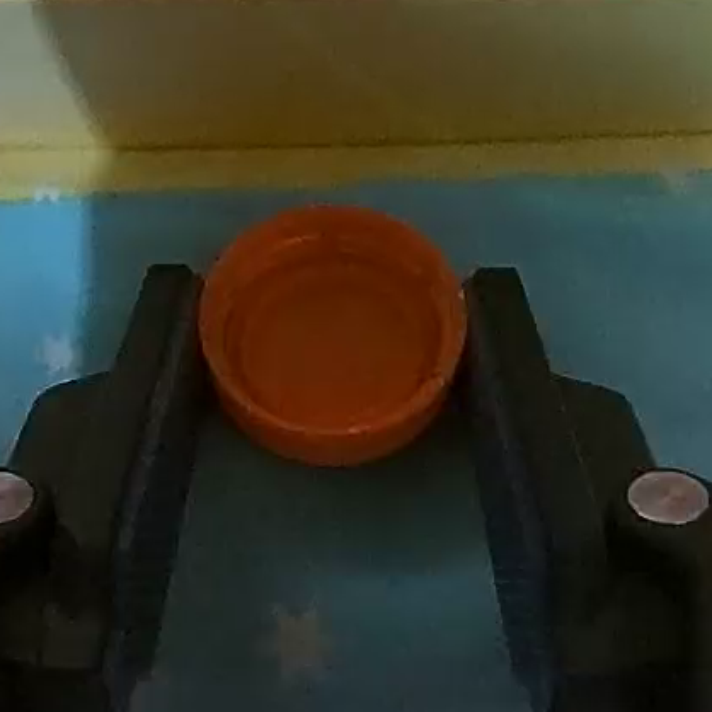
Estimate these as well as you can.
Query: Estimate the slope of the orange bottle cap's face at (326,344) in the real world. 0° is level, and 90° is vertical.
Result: 8 degrees.
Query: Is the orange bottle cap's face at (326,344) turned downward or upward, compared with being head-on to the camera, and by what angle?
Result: 14 degrees upward.
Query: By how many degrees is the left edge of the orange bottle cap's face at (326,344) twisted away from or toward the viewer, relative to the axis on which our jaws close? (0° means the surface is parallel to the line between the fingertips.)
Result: 1 degree toward the viewer.
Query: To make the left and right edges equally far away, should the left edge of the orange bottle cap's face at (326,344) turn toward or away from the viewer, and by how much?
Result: Turn it 1 degree away from the viewer.
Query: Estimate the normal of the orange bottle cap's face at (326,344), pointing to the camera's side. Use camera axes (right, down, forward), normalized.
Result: (0.05, -0.22, -0.97)
